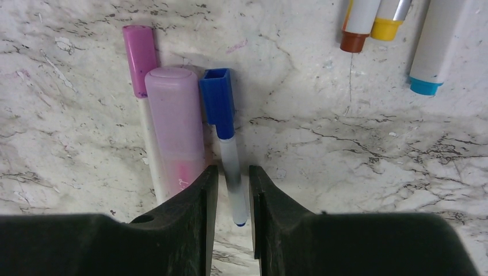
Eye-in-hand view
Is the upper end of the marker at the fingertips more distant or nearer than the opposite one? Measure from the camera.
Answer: nearer
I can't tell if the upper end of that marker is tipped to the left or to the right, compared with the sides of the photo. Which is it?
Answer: left
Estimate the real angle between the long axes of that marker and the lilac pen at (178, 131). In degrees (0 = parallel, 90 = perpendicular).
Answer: 7°
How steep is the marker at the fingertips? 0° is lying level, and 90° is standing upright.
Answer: 5°
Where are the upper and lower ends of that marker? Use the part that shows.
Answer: (213, 69) and (242, 226)
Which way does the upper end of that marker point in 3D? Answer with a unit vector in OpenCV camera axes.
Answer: [-0.10, -0.79, -0.61]
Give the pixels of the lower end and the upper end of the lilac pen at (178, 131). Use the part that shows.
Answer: (188, 193) and (169, 66)
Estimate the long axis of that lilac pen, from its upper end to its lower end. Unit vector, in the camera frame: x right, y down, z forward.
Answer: [-0.02, 0.82, 0.58]
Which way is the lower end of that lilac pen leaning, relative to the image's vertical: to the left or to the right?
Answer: right
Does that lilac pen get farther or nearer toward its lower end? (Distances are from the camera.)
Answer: farther
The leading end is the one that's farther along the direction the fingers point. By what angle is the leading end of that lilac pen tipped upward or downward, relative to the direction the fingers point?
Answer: 75° up
